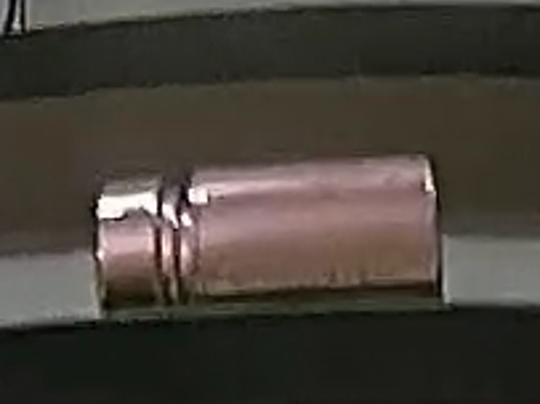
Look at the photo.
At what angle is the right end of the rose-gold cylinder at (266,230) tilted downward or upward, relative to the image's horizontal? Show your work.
Ends: right (439,216); left (94,252)
Result: 6° up

